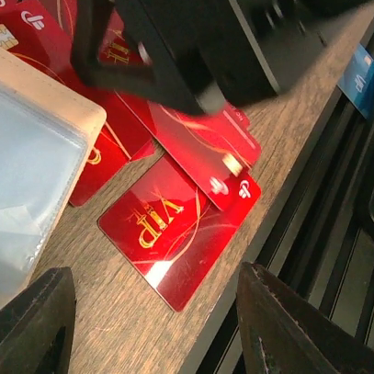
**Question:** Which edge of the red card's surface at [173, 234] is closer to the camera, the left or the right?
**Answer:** left

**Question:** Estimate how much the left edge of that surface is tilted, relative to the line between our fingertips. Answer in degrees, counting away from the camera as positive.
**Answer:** -30

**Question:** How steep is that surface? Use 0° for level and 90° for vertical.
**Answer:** 1°

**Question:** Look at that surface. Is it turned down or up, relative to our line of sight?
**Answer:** up

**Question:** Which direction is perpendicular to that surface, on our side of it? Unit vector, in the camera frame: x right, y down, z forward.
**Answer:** [0.56, -0.25, -0.79]

